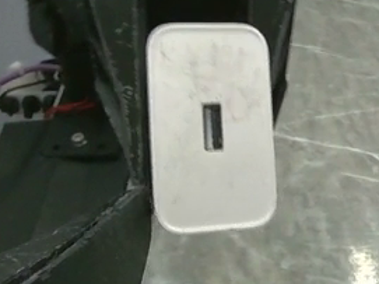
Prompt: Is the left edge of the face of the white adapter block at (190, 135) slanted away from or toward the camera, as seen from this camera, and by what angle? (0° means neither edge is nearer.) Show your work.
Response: Normal (right, down, forward): [0.00, -0.06, -1.00]
Result: 0°

